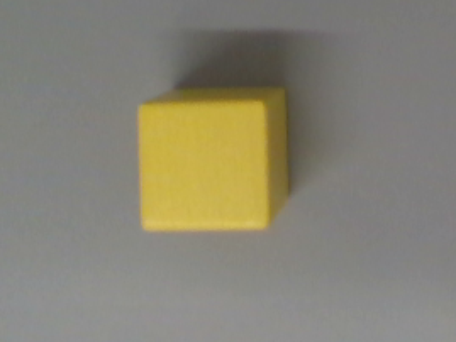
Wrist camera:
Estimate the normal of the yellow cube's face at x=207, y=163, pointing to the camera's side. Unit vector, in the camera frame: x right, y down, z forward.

(-0.14, 0.17, -0.98)

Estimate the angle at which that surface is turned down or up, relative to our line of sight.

down by 9 deg

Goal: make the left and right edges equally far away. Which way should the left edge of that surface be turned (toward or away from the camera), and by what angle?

turn it toward the camera by 9 deg

